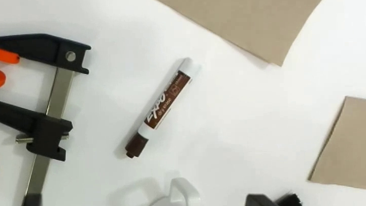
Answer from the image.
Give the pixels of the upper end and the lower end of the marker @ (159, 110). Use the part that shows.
(193, 60) and (128, 156)
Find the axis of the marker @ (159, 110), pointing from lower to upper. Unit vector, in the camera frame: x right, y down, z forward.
x=0.55, y=-0.83, z=-0.05
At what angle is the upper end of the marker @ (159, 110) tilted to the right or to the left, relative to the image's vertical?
Right by 34°
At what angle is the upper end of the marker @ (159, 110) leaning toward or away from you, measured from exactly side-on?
Toward by 6°
